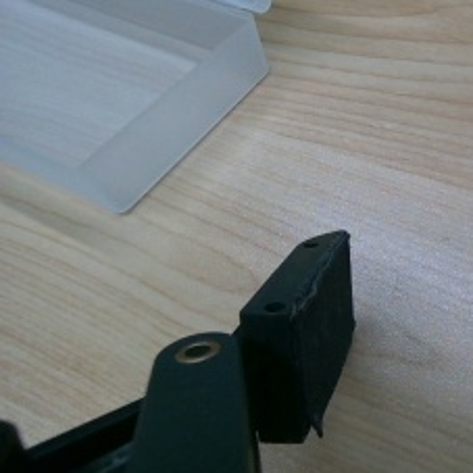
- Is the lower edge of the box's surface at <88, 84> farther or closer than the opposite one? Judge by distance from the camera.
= closer
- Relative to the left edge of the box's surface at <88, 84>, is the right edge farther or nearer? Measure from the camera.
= nearer
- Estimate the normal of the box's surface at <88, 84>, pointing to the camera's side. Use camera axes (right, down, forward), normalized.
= [-0.34, -0.52, -0.78]
